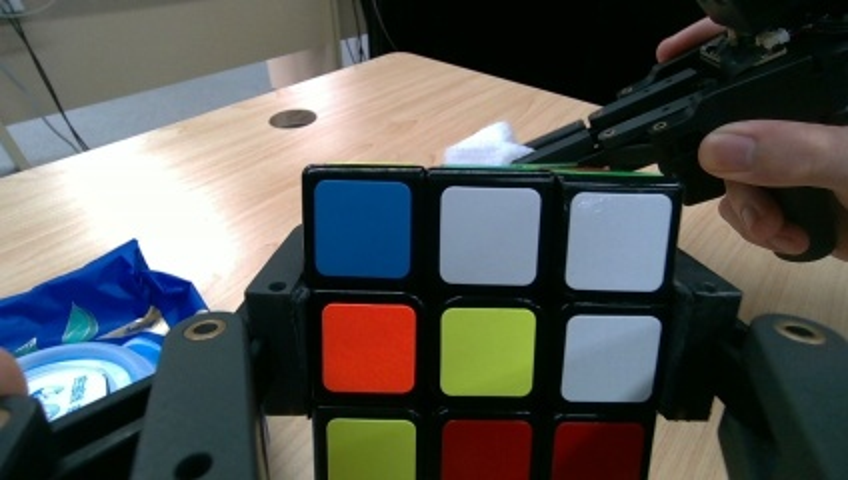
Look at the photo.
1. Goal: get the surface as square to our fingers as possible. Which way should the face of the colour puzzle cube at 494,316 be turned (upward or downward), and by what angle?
turn it downward by 9°
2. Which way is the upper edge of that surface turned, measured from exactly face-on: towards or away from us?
towards us
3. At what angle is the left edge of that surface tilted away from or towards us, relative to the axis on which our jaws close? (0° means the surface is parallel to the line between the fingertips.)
away from us by 2°
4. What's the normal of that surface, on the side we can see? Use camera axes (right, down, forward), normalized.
(-0.04, 0.15, -0.99)
